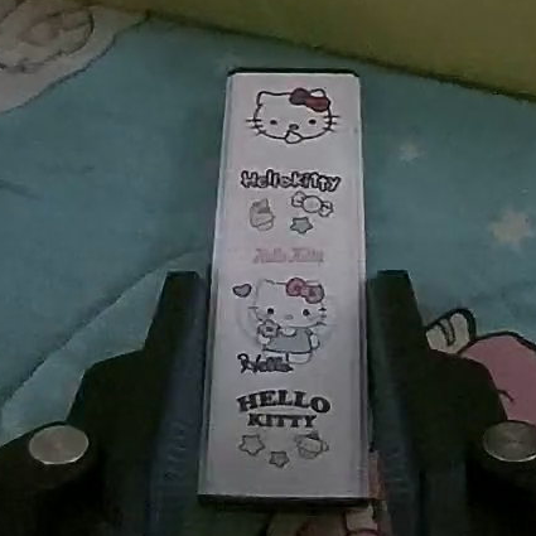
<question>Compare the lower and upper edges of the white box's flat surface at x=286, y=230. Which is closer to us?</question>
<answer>Lower</answer>
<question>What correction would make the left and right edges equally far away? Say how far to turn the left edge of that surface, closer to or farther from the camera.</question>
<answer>0°</answer>
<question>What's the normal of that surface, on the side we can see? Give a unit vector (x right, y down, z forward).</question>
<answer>[-0.02, -0.41, -0.91]</answer>
